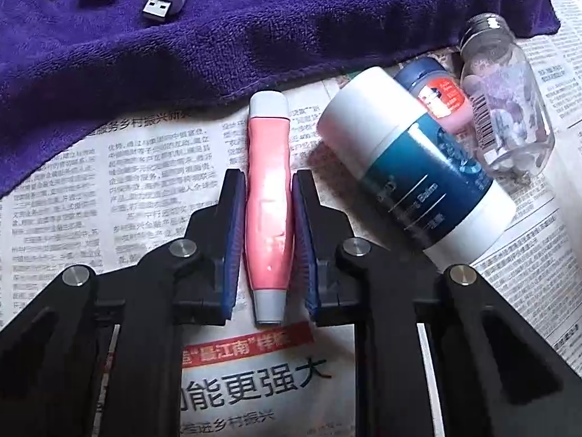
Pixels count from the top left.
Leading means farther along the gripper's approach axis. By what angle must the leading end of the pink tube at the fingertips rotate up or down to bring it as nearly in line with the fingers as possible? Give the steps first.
Ends: upper (269, 90); lower (267, 326)
Axis, lower to upper (right, down, forward): (-0.02, -0.97, 0.24)
Fingers: (-0.07, -0.58, 0.81)
Result: Turn it 40° down

